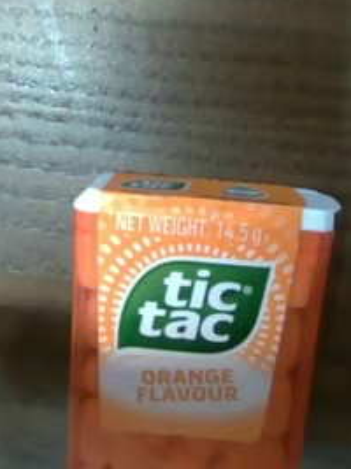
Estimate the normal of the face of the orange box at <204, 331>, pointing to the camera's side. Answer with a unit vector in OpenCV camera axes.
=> [-0.02, 0.31, -0.95]
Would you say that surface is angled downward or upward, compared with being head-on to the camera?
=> Downward.
